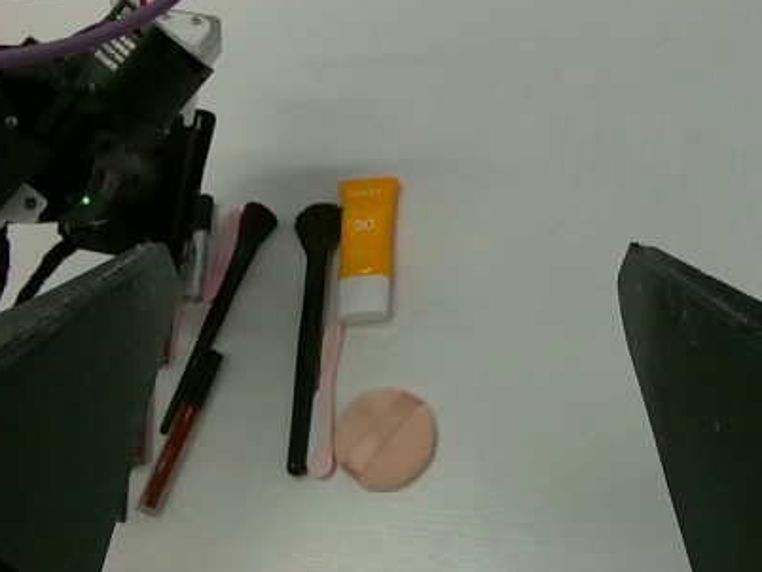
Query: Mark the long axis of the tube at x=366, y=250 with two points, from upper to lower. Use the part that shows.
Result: x=368, y=178 and x=363, y=325
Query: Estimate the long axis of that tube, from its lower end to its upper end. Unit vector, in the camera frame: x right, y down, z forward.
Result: [0.02, -0.86, 0.50]
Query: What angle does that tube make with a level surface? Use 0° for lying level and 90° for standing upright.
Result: 1°
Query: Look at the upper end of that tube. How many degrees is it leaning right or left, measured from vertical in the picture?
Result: right by 2°
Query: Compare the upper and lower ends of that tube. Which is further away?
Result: upper
